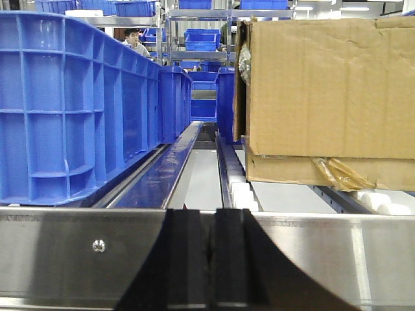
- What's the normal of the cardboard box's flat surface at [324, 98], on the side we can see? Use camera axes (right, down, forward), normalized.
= x=-0.11, y=0.13, z=-0.98
